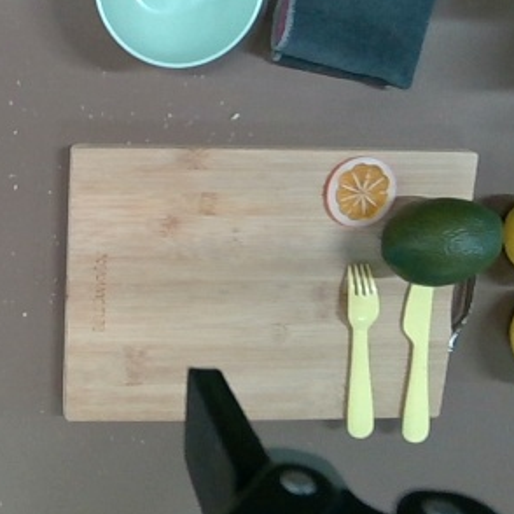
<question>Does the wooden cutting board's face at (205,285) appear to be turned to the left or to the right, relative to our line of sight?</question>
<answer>right</answer>
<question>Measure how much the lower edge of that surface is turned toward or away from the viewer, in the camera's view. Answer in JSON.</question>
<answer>{"direction": "away", "degrees": 24}</answer>
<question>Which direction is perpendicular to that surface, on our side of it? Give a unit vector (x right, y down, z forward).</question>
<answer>x=0.33, y=0.35, z=-0.88</answer>
